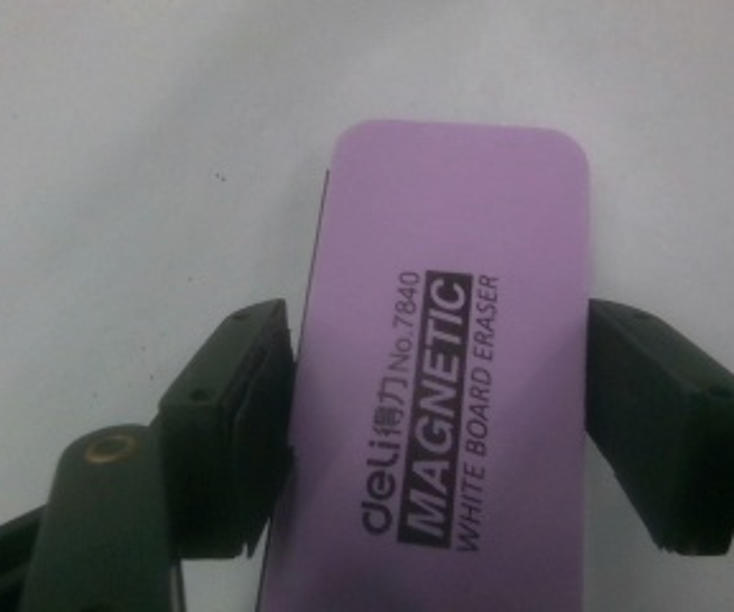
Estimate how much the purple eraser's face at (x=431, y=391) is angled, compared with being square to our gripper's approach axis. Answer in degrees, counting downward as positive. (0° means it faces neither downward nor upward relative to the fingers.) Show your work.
Normal (right, down, forward): (-0.06, -0.28, -0.96)
Fingers: (0.03, -0.32, 0.95)
Result: -35
